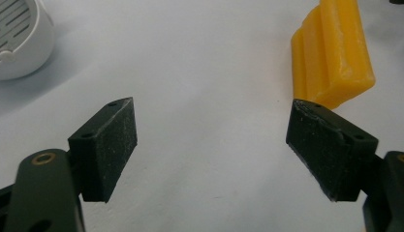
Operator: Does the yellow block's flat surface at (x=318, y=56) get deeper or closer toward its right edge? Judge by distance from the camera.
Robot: closer
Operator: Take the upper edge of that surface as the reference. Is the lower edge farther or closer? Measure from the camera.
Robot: closer
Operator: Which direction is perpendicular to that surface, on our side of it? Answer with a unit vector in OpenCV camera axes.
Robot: x=-0.98, y=-0.17, z=-0.06
